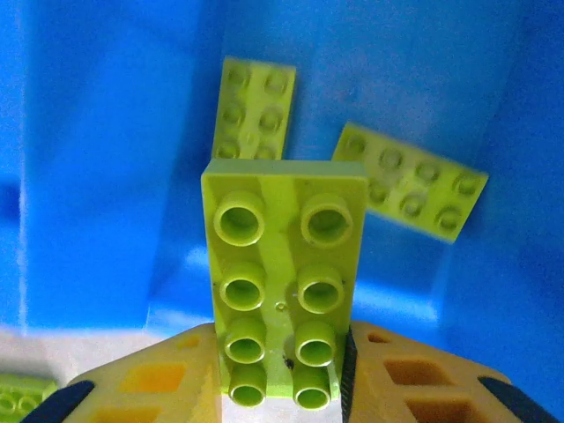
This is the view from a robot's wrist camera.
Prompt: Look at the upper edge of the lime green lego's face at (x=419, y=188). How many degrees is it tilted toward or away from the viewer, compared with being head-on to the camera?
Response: toward by 9°

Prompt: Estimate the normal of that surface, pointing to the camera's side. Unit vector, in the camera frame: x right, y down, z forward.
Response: [-0.11, 0.21, -0.97]

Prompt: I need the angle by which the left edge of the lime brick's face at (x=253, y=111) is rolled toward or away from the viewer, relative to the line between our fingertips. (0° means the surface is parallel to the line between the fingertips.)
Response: away by 4°

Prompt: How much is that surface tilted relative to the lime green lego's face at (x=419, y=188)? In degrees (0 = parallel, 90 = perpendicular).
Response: 2°

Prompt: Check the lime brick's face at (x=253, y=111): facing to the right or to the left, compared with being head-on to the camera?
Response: left

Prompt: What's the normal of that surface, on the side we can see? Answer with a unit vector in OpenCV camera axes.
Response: [-0.07, 0.20, -0.98]

